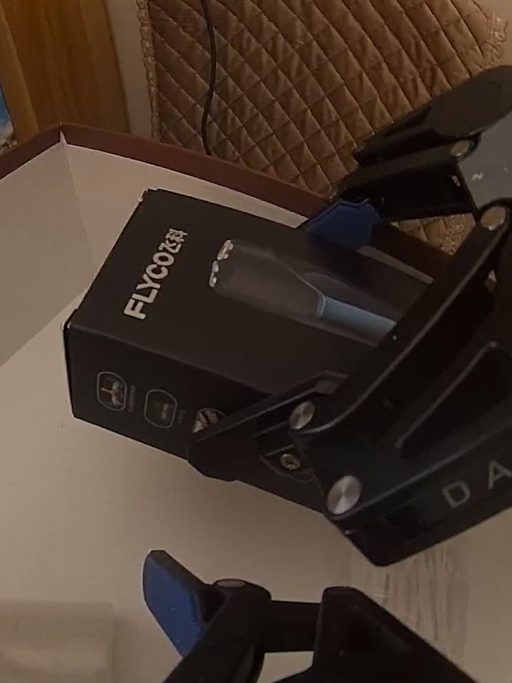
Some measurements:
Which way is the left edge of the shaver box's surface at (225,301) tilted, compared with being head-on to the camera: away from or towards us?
towards us
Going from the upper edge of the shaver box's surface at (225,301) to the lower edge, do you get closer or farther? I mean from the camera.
closer
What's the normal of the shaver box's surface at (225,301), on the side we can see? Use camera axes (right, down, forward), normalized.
x=0.24, y=-0.65, z=-0.72
